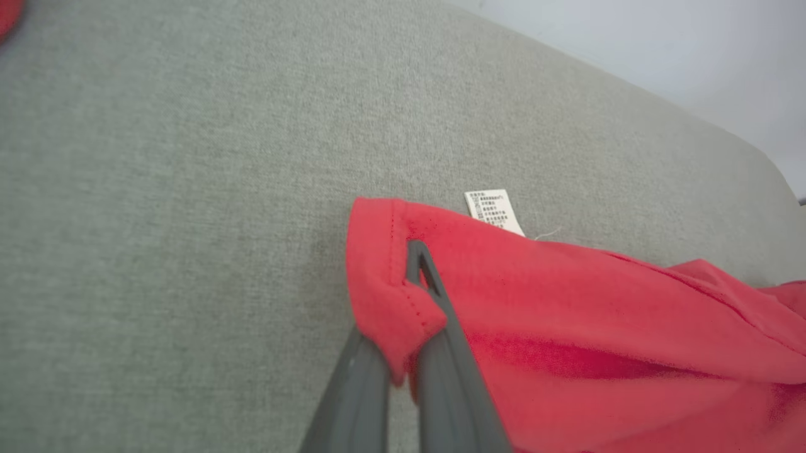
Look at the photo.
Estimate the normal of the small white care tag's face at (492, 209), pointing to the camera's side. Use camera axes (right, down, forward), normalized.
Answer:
(0.37, -0.35, -0.86)
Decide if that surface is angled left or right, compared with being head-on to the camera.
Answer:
right
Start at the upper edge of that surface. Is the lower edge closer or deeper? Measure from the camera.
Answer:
closer
